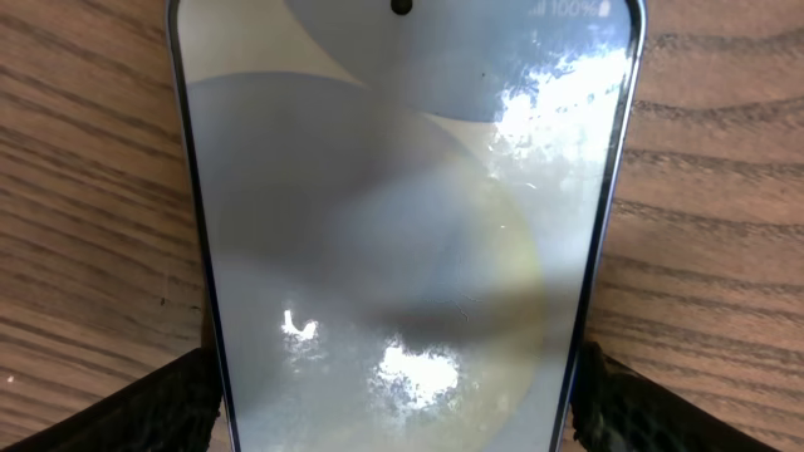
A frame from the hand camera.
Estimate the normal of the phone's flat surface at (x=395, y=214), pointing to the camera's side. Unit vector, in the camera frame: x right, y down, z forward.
[-0.02, 0.32, -0.95]
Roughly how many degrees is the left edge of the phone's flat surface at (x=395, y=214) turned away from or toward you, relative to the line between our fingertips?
1° away
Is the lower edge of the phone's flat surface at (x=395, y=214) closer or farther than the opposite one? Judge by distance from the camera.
farther
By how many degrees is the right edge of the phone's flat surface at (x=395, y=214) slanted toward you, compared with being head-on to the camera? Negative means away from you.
2
